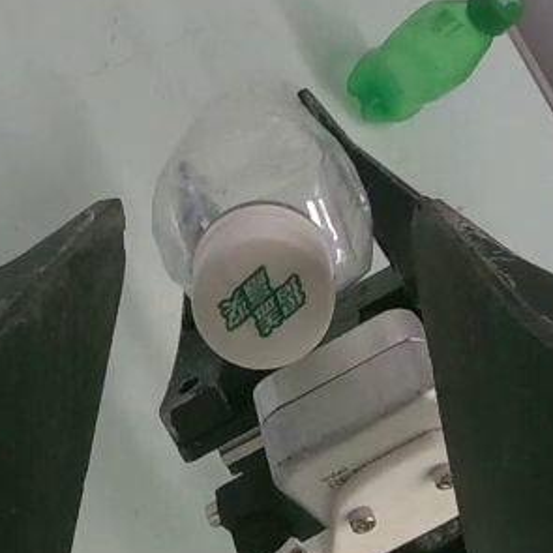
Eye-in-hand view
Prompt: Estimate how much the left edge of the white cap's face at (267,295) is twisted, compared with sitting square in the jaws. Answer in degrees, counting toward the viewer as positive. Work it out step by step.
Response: Normal (right, down, forward): x=0.04, y=0.37, z=-0.93
Line between the fingertips: x=1.00, y=-0.01, z=0.00
Result: 3

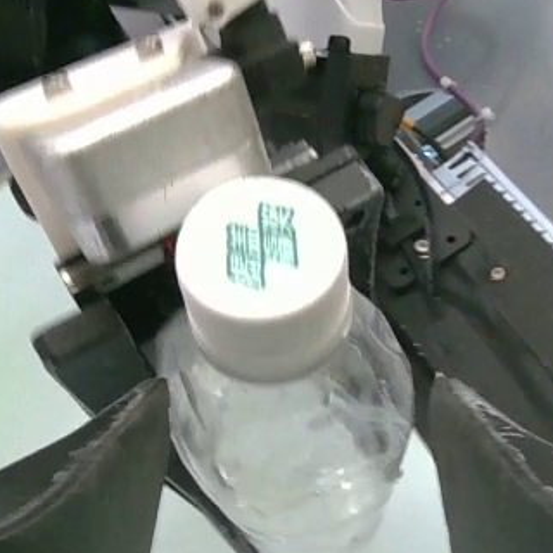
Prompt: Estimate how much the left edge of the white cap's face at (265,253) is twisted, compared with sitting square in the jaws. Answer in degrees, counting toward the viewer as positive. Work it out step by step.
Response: Normal (right, down, forward): x=-0.04, y=-0.45, z=-0.89
Line between the fingertips: x=1.00, y=-0.01, z=-0.05
Result: 0

